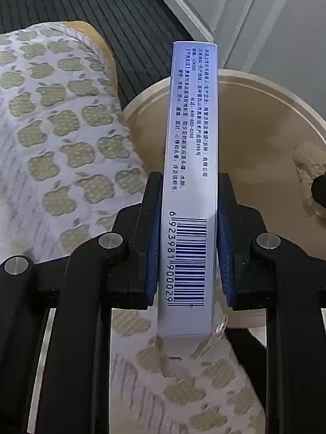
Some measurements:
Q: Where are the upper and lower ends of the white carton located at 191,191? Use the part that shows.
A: 196,42 and 184,338
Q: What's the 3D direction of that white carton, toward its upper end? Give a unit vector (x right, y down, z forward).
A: (0.06, -1.00, 0.06)
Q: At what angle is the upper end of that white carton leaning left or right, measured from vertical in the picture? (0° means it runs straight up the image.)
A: 2 degrees right
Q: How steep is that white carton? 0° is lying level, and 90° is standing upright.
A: 11 degrees
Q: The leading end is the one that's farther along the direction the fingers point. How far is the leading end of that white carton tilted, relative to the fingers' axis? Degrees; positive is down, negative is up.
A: -51
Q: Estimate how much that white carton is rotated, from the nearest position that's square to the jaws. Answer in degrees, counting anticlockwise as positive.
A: -3
